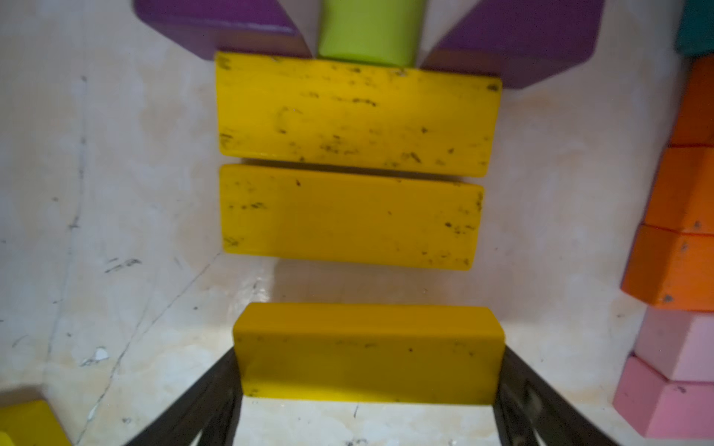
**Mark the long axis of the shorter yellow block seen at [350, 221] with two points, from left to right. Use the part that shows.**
[217, 211] and [480, 230]

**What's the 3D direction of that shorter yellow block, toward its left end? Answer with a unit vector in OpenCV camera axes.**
x=-1.00, y=-0.06, z=-0.03

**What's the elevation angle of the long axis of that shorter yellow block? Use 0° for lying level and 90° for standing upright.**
0 degrees

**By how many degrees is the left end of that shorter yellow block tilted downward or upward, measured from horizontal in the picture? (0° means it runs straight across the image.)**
upward by 4 degrees

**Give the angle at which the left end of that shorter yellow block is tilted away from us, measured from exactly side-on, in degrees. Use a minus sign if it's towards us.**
0

